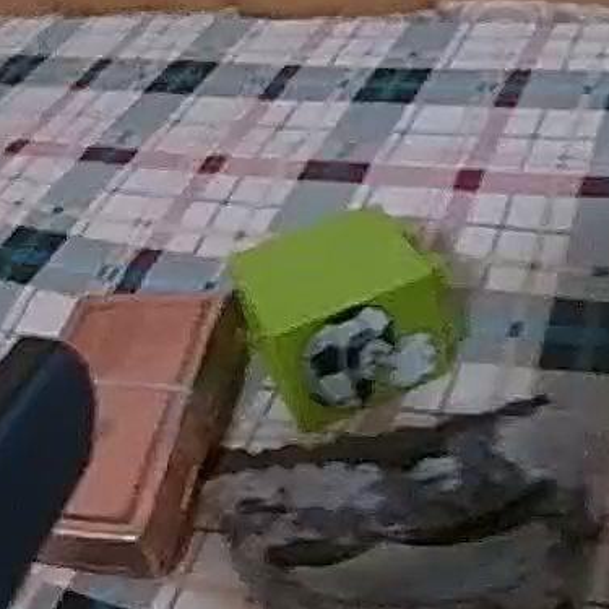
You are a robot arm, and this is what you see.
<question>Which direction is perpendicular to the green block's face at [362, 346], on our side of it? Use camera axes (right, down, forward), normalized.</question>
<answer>(0.34, 0.54, -0.77)</answer>
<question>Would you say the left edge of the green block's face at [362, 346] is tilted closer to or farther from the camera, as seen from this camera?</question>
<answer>Closer to the camera</answer>
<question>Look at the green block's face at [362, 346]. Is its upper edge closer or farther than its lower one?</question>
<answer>Closer</answer>
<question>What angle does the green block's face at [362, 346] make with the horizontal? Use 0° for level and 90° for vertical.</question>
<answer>87 degrees</answer>
